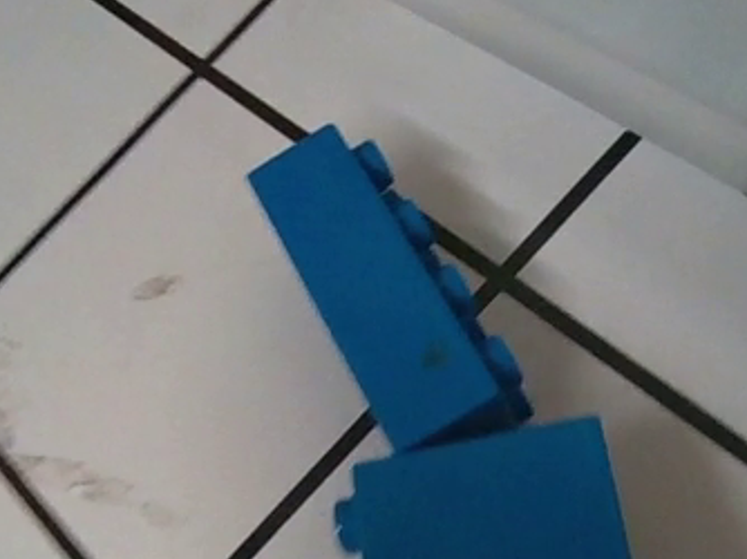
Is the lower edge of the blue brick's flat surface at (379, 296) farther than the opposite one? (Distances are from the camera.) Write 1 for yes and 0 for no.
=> 0
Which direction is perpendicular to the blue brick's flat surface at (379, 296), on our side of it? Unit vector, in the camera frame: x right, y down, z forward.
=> (-0.29, -0.47, -0.83)
